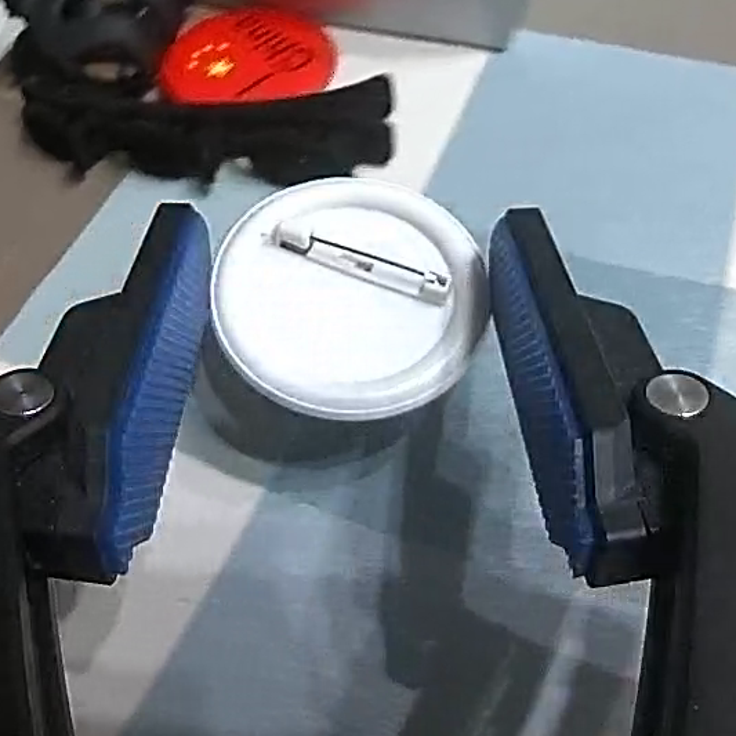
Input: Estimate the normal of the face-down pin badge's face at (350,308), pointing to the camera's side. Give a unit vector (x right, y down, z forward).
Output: [0.03, -0.34, -0.94]
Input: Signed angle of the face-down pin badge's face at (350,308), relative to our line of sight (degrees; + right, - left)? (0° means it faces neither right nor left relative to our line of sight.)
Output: 1
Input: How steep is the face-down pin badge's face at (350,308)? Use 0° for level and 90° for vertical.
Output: 12 deg.
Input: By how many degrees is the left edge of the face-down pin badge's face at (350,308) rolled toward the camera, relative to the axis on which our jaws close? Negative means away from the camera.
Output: 1
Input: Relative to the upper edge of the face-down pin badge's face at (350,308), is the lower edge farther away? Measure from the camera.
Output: No.
